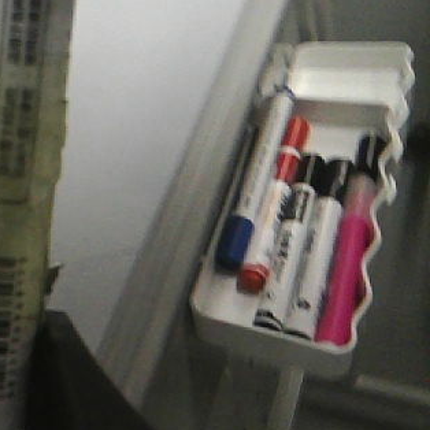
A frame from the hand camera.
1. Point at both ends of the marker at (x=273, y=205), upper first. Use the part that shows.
(x=300, y=117) and (x=247, y=291)
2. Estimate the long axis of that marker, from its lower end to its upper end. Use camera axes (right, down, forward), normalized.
(0.26, -0.74, 0.62)
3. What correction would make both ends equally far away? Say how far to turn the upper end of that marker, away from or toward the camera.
turn it toward the camera by 41°
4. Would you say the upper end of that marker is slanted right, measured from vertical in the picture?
yes
